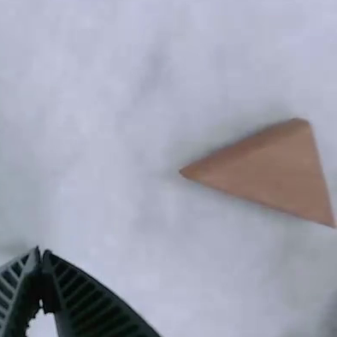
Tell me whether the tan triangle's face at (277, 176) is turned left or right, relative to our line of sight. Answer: right
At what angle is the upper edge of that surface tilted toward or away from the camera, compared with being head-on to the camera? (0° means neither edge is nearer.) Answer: 21° toward
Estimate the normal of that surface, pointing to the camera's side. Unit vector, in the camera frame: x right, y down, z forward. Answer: [0.22, 0.31, -0.92]
